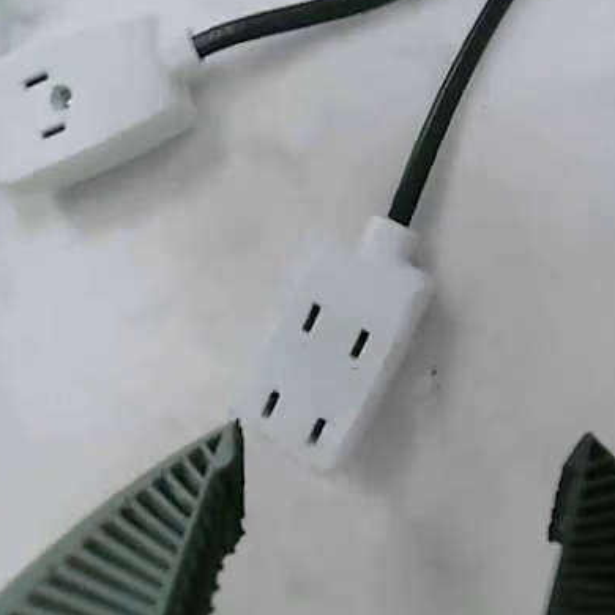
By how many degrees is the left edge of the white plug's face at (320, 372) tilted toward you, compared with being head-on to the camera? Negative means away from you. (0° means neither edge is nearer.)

-16

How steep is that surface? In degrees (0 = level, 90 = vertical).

4°.

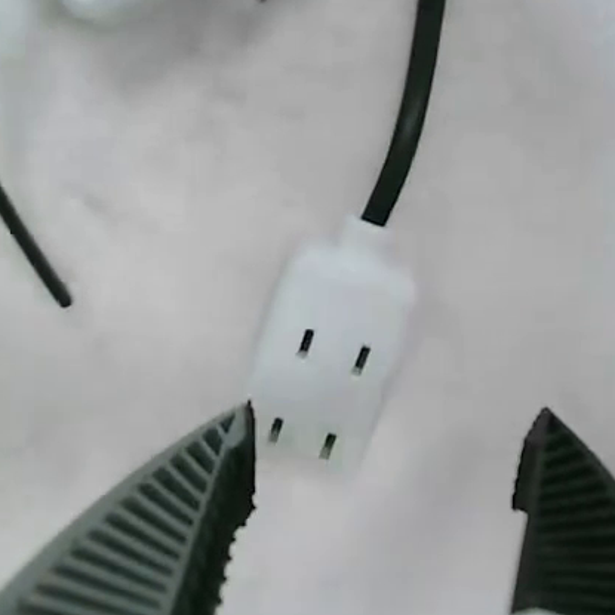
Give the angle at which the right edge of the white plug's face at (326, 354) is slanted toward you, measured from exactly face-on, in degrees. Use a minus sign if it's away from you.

-2

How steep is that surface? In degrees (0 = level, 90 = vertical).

0°.

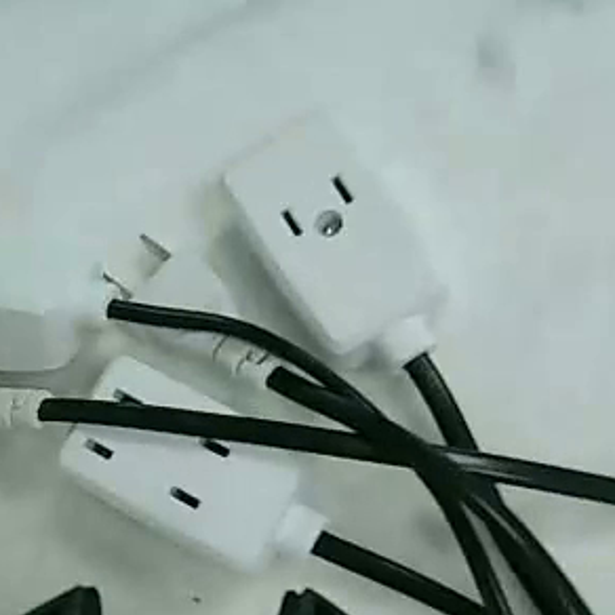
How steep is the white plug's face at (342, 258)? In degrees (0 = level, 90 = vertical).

3°.

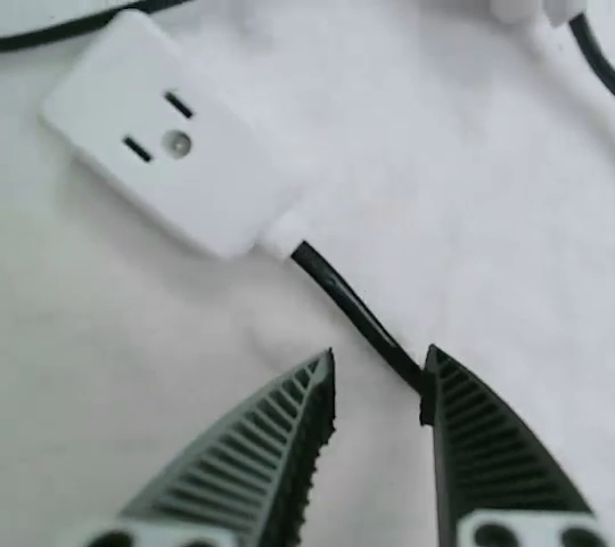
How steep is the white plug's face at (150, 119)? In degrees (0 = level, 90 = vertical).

4°.

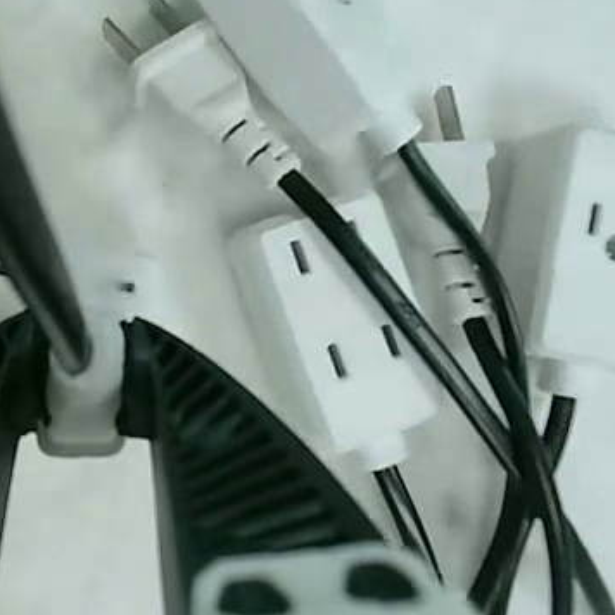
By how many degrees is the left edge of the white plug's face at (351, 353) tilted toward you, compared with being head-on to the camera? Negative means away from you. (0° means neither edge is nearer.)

21

